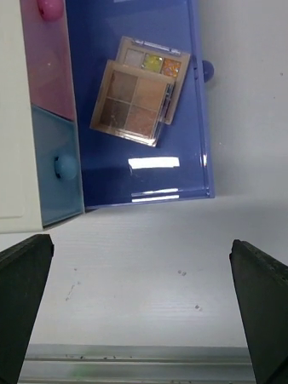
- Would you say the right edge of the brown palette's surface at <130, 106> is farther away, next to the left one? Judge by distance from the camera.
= Nope
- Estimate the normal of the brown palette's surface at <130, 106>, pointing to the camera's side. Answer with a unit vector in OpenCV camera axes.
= [-0.11, 0.06, -0.99]
